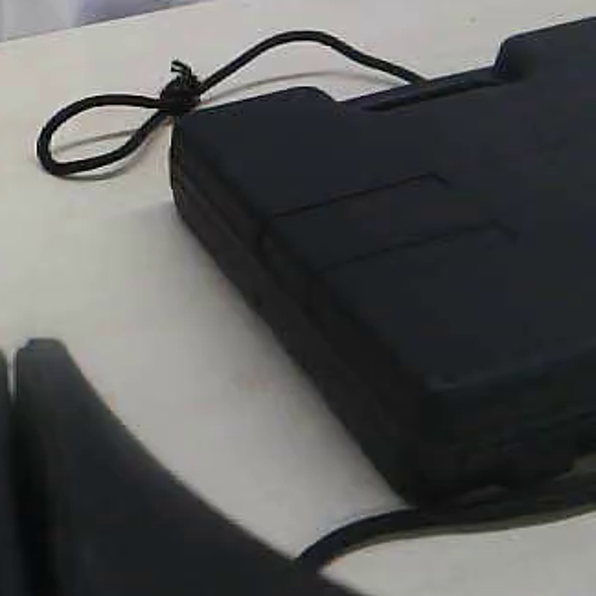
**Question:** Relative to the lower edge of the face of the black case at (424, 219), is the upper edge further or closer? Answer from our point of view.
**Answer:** Further

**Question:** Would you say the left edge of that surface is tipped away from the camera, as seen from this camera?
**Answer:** No

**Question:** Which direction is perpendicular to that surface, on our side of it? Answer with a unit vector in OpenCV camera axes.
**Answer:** x=0.09, y=-0.77, z=-0.63

